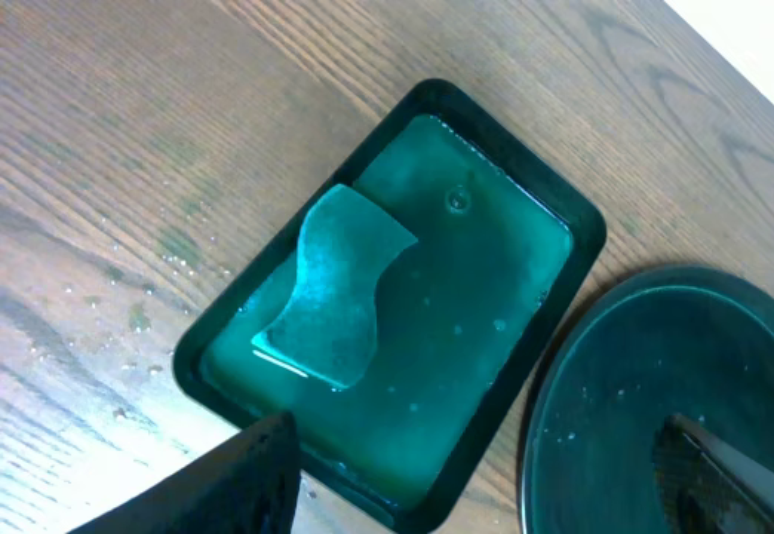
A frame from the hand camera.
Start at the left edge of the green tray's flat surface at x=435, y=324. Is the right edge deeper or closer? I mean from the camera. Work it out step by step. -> Normal (right, down, forward): (0.19, -0.21, -0.96)
Result: Deeper
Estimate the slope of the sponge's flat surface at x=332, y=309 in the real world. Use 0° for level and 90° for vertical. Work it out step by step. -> Normal (right, down, forward): (0.33, -0.15, -0.93)
Up: (0.18, -0.21, -0.96)
Result: 10°
